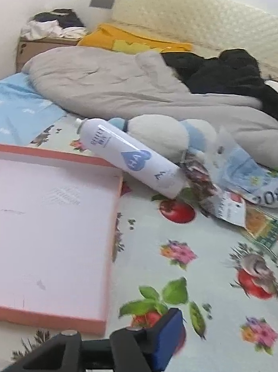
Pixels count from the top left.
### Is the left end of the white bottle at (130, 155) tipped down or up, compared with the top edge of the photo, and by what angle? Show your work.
Ends: left (75, 123); right (184, 188)
Result: up by 31°

